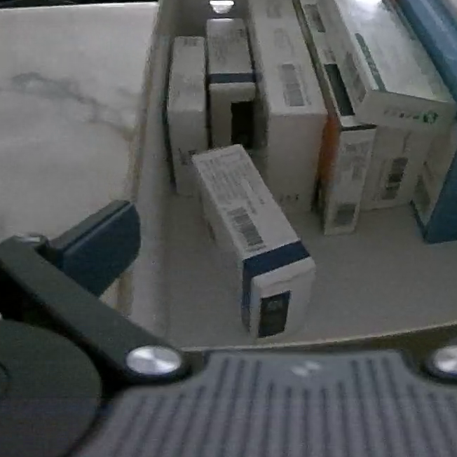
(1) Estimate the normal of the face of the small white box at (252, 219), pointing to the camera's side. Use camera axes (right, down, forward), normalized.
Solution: x=0.02, y=-0.61, z=-0.80
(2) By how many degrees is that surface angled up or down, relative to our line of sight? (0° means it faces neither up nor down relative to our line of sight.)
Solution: up by 38°
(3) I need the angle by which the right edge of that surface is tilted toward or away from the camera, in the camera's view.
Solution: away from the camera by 4°
